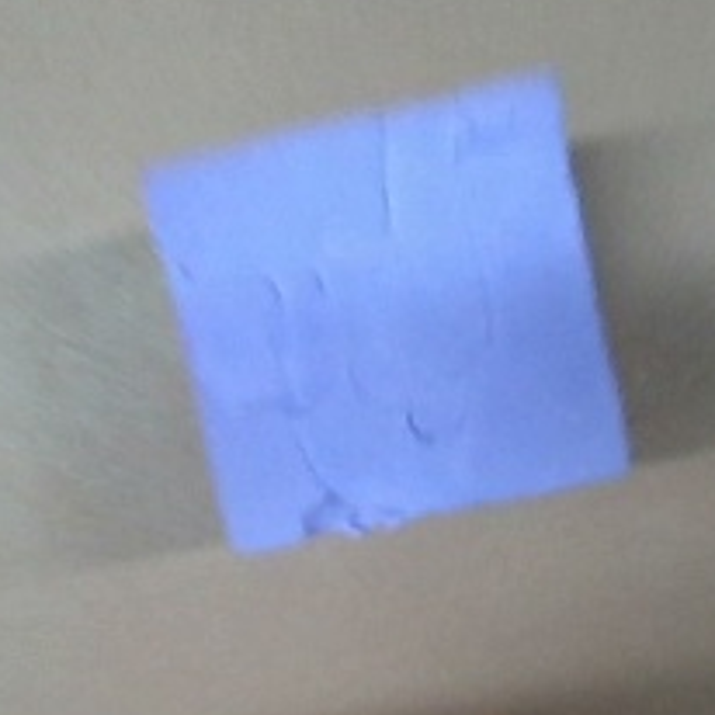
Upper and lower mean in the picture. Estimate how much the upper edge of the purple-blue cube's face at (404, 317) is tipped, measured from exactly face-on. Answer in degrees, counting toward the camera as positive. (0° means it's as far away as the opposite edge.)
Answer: -2
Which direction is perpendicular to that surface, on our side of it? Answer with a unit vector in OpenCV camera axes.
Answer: (-0.01, 0.00, -1.00)
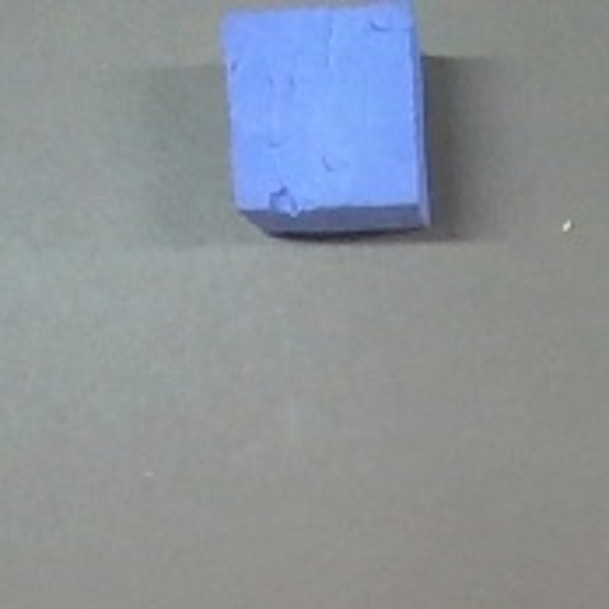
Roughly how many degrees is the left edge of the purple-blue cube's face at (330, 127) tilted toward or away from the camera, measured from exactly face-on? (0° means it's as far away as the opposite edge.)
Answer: 6 degrees away from the camera
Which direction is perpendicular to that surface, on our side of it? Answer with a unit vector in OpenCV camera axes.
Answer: (-0.12, -0.06, -0.99)
